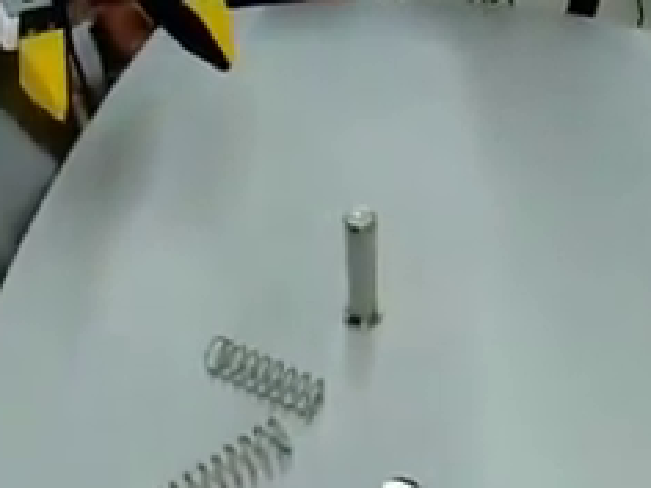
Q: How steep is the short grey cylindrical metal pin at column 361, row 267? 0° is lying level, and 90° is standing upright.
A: 88°
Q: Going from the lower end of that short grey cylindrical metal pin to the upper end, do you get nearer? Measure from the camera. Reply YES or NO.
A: YES
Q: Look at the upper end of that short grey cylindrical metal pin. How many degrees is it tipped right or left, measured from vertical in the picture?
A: 0°
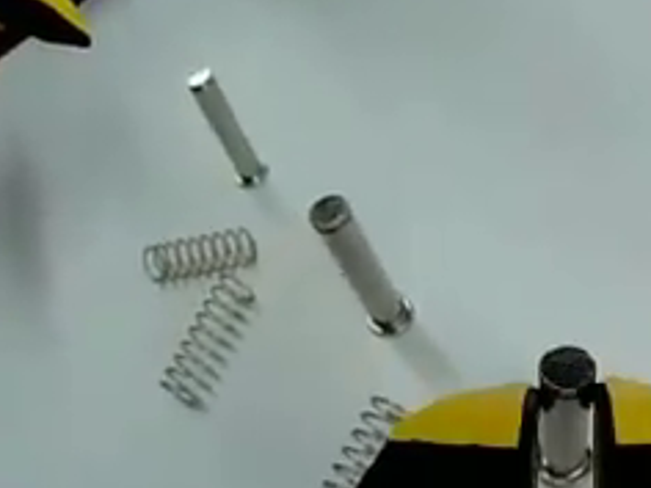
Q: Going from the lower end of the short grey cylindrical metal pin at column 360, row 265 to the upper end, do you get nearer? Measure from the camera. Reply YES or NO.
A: YES
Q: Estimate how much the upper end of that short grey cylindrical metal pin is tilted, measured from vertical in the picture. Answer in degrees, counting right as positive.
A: -31
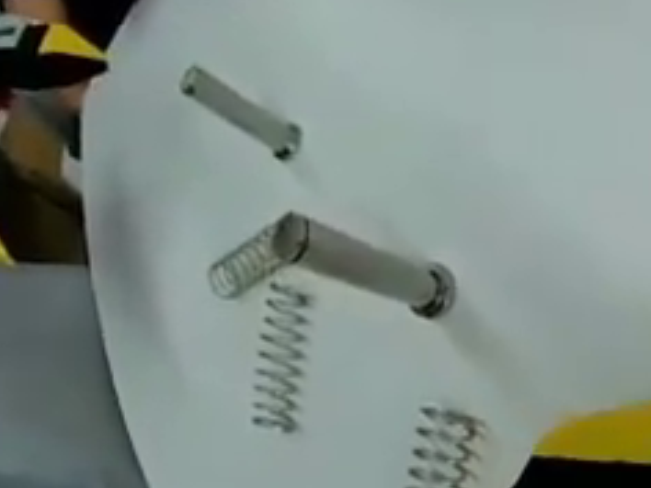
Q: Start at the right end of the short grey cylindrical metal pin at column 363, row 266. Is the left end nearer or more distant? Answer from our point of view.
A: nearer
